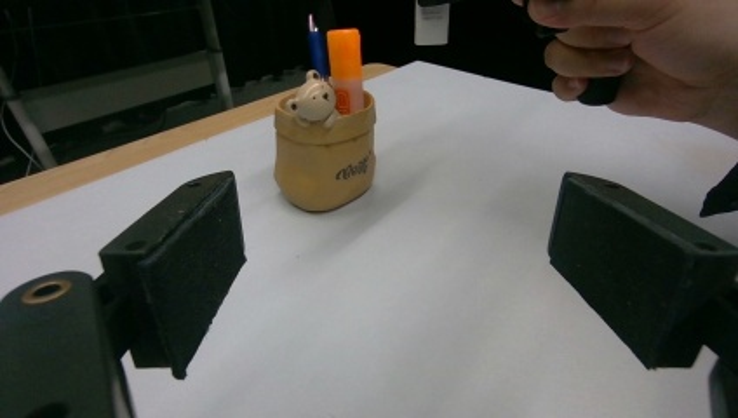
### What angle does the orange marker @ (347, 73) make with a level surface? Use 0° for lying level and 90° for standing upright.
74 degrees

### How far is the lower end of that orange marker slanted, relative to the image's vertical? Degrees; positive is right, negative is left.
5

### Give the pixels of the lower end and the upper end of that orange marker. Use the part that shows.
(351, 113) and (343, 29)

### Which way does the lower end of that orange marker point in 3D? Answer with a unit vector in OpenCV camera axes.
x=0.08, y=0.93, z=0.36

